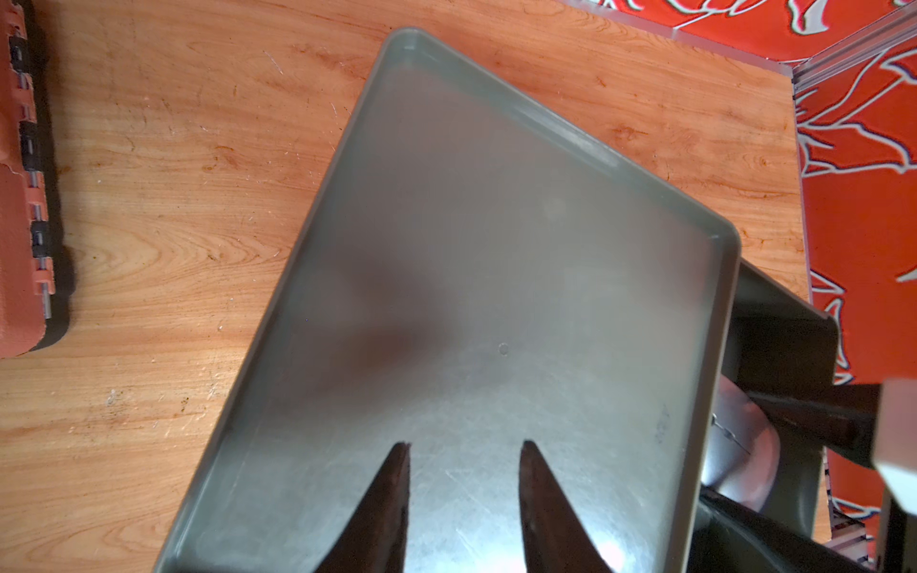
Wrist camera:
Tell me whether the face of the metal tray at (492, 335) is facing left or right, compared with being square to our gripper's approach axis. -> right
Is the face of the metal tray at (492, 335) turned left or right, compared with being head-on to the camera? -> right
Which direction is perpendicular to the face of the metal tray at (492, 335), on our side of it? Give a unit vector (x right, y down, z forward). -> (0.27, -0.05, -0.96)
